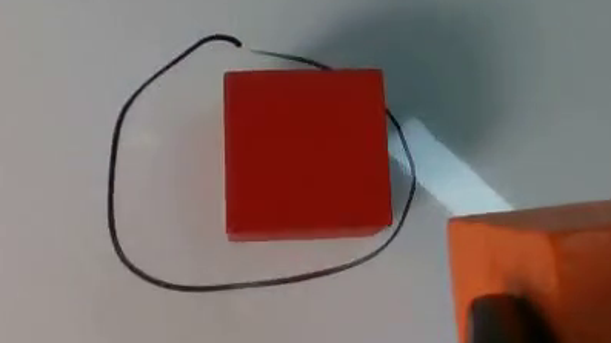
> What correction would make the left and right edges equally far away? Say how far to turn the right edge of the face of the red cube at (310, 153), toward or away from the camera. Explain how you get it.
Normal (right, down, forward): x=0.01, y=-0.12, z=-0.99
Result: turn it toward the camera by 1 degree
